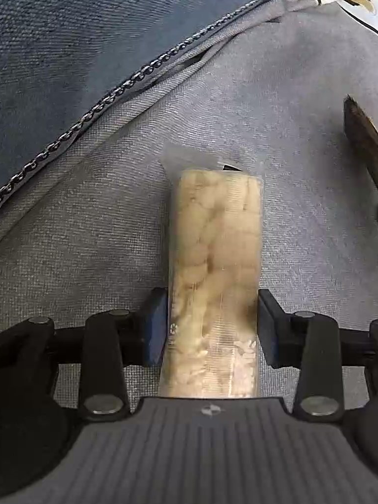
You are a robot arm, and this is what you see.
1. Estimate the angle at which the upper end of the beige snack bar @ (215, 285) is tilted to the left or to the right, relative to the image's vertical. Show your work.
Ends: upper (221, 170); lower (209, 400)
Result: to the right by 3°
